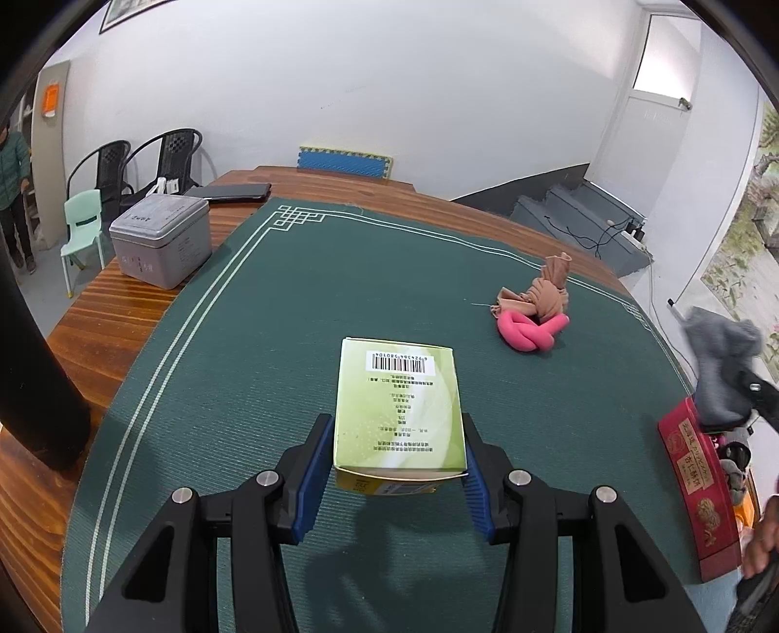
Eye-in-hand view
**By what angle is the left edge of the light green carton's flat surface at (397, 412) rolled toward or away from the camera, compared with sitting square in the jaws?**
toward the camera by 9 degrees

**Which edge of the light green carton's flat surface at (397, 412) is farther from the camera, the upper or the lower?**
the upper edge

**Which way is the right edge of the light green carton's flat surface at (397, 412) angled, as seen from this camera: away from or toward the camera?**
away from the camera

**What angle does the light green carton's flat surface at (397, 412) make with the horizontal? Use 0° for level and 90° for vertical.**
10 degrees

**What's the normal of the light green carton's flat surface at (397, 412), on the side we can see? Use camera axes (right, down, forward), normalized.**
[0.15, -0.64, -0.76]

